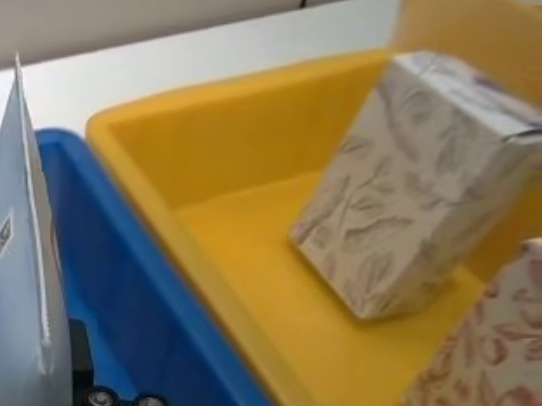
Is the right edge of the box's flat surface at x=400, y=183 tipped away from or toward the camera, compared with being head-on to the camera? Toward the camera
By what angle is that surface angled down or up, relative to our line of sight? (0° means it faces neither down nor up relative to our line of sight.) 5 degrees down
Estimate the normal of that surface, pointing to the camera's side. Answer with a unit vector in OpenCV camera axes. x=-0.77, y=0.09, z=-0.63
